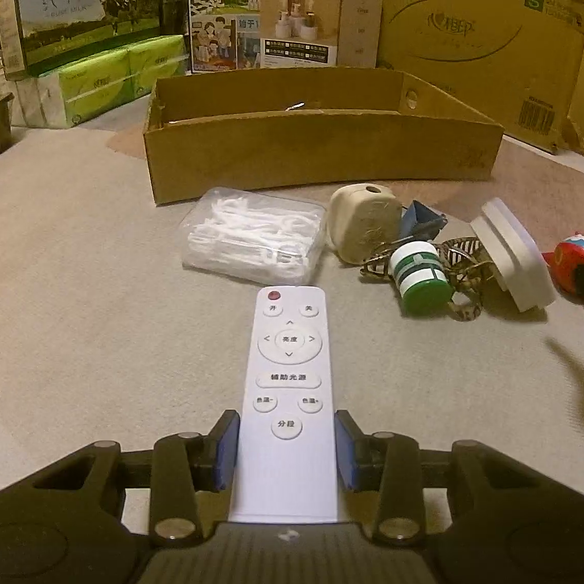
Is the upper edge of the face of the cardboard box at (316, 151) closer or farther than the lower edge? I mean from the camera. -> Closer
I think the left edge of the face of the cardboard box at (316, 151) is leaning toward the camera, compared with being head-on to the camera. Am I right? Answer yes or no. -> Yes
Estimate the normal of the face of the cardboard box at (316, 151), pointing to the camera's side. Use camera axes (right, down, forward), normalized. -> [0.27, 0.70, -0.66]
